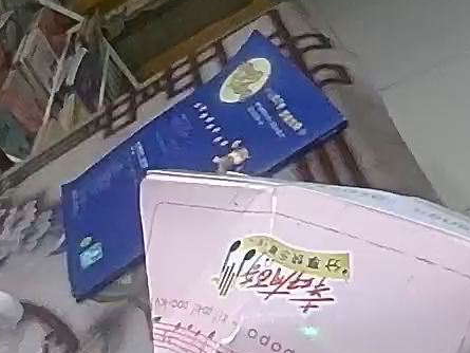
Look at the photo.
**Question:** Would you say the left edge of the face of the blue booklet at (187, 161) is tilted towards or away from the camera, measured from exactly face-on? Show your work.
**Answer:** Normal (right, down, forward): x=-0.48, y=-0.68, z=-0.56
Result: Away

